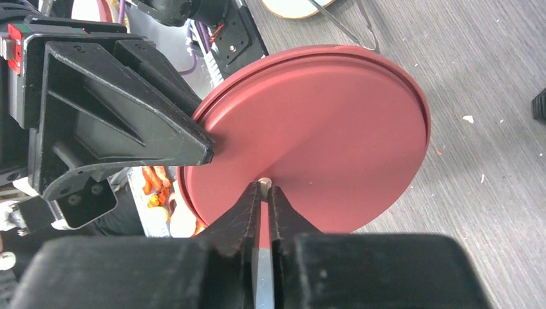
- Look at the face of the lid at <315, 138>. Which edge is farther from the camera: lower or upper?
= lower
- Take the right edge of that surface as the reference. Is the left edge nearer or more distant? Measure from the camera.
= nearer
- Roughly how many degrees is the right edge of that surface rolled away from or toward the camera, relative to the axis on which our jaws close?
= away by 7 deg
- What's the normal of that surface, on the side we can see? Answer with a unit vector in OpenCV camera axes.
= x=0.13, y=0.58, z=-0.80
